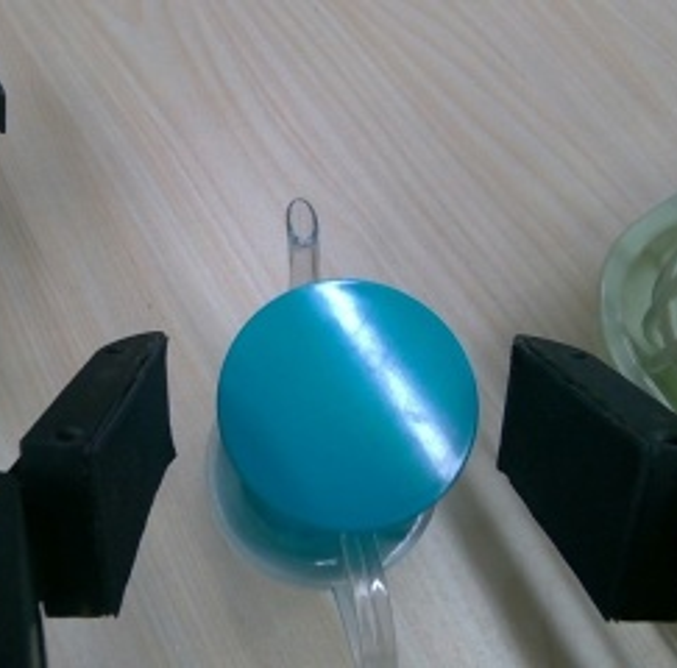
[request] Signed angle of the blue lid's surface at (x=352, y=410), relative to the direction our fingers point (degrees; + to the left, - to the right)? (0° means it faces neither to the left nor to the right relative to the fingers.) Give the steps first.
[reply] Normal (right, down, forward): (0.10, -0.35, -0.93)
Fingers: (-0.10, -0.31, 0.95)
Result: 0
